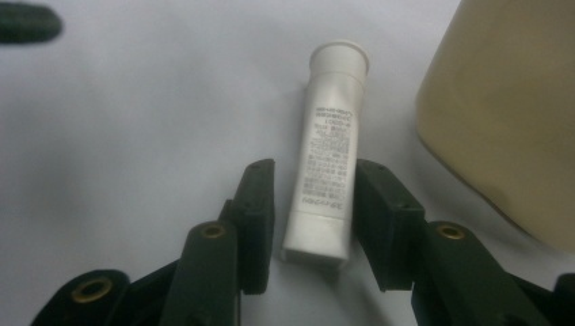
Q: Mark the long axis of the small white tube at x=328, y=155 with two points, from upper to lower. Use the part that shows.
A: x=341, y=42 and x=315, y=265
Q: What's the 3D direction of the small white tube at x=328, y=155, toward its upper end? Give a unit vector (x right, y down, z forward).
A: (0.17, -0.87, 0.46)
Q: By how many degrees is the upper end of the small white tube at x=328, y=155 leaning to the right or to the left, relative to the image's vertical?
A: to the right by 7 degrees
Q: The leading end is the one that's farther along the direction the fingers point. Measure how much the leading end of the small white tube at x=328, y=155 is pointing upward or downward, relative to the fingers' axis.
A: upward by 44 degrees
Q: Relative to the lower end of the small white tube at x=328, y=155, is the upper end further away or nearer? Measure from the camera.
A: further away
